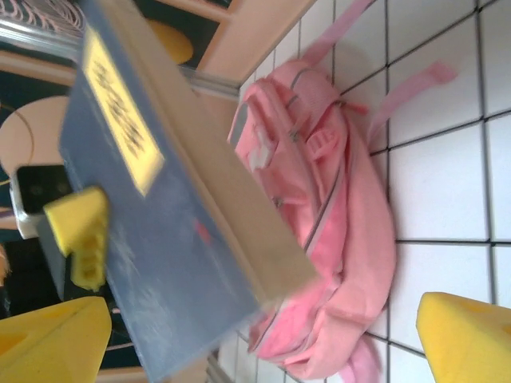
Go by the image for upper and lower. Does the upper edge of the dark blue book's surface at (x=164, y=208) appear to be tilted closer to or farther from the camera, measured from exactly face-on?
Closer to the camera.
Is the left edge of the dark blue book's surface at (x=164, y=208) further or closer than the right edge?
Further.
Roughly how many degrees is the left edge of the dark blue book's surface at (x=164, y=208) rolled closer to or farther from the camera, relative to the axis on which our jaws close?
44° farther from the camera.
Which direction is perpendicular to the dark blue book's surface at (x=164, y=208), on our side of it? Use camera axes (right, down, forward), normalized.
[-0.70, 0.13, -0.70]
